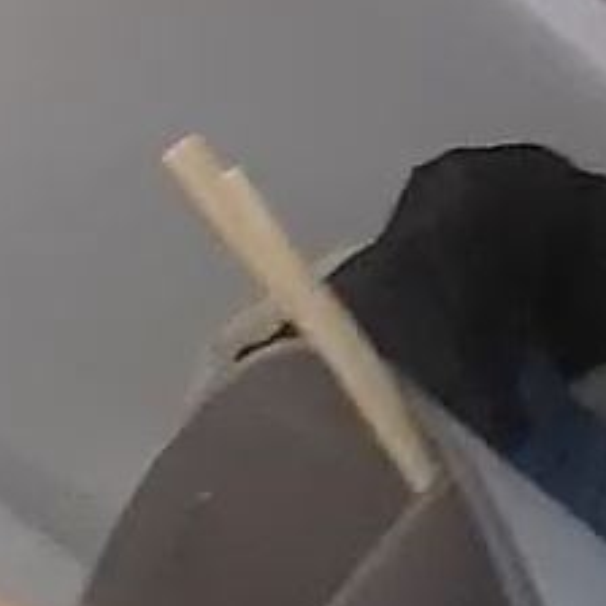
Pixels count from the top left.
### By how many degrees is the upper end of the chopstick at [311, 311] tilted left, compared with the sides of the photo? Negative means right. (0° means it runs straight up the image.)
37

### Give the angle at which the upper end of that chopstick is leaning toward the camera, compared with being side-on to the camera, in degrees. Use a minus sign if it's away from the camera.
7

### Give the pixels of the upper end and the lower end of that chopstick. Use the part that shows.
[182, 138] and [442, 483]

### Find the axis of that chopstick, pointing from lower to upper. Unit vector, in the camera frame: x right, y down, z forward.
(-0.60, -0.79, -0.12)

